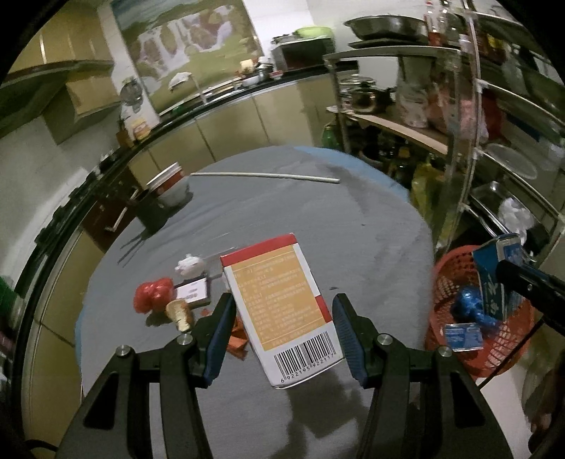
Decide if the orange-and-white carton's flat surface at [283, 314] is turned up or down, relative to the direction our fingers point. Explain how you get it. Normal (right, down, forward): [0.18, -0.40, -0.90]
Fingers: [-0.01, -0.21, 0.98]
Result: up
